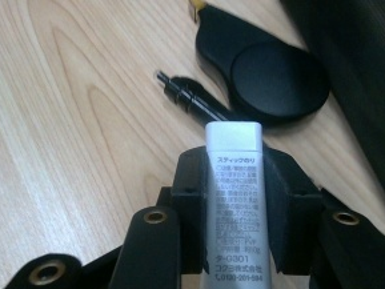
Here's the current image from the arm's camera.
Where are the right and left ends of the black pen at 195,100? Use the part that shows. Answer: 234,124 and 155,75
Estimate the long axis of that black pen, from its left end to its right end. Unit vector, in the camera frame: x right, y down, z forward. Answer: x=0.81, y=0.53, z=-0.23
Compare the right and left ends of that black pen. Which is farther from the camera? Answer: left
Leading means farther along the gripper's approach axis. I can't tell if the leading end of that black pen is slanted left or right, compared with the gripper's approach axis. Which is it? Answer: left
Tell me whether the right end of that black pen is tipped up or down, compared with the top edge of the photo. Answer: down
